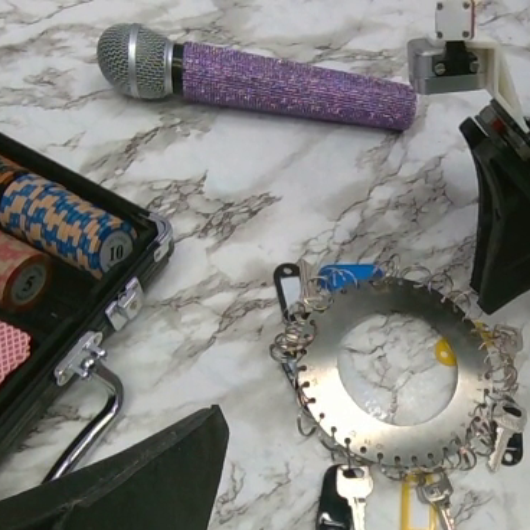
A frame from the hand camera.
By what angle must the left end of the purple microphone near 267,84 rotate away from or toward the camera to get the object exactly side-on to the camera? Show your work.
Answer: Ends: left 97,56; right 415,109
Axis, right to left (right, down, forward): x=-1.00, y=-0.05, z=-0.08
Result: Turn it away from the camera by 4°.
